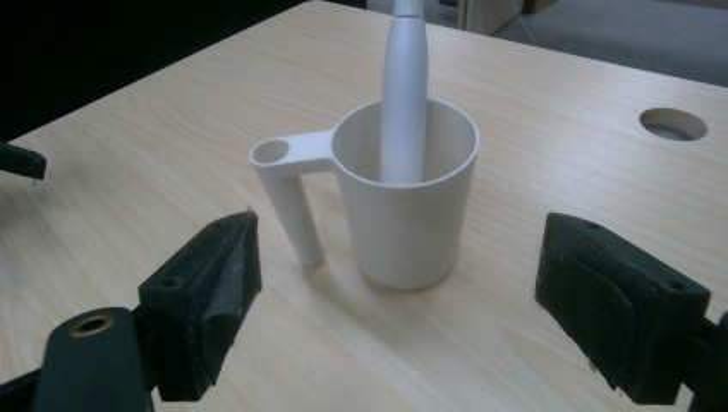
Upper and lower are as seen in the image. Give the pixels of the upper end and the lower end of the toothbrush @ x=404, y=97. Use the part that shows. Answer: x=409, y=0 and x=400, y=183
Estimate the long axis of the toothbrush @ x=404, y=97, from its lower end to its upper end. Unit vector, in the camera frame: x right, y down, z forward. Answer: (0.02, -0.94, -0.33)
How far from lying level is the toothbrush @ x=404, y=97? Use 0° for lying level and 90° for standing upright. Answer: 60°
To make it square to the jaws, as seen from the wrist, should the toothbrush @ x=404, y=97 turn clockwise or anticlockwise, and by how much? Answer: turn it 1° anticlockwise
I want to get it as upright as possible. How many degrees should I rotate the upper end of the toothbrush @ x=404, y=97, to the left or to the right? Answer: turn it 5° left
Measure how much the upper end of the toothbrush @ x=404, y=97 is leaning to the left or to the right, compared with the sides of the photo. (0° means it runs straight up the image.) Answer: 3° right
